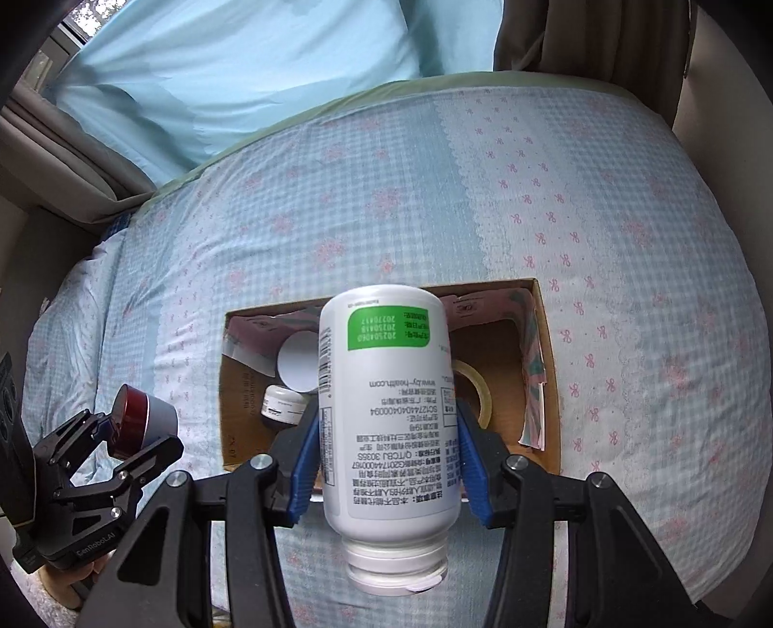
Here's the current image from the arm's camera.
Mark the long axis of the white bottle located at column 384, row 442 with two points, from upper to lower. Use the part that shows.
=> column 377, row 285 and column 394, row 596
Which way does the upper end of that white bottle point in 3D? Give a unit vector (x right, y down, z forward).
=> [-0.05, -0.94, 0.34]
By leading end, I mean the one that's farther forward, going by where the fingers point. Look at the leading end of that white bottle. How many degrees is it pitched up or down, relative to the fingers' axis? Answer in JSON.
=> {"direction": "up", "degrees": 59}
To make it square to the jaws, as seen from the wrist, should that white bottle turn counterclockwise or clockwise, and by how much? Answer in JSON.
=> {"turn": "clockwise", "degrees": 4}
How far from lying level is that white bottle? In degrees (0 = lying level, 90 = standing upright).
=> 2 degrees
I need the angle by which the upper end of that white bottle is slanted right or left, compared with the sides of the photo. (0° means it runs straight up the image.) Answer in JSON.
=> {"direction": "left", "degrees": 3}
